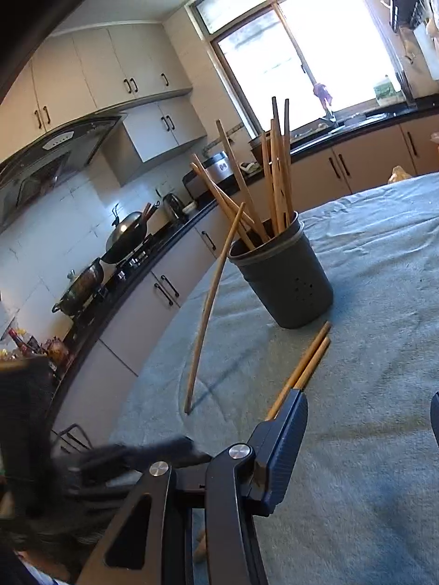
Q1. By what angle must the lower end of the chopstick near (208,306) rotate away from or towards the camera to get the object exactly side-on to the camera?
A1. turn it 6 degrees towards the camera

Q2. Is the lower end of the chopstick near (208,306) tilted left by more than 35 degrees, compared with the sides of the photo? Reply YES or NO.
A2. NO

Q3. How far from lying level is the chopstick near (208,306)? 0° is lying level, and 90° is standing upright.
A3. 33 degrees

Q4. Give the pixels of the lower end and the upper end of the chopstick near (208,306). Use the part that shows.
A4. (187,415) and (245,201)

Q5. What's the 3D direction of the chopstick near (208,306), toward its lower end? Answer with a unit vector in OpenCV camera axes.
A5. [-0.29, 0.96, 0.04]

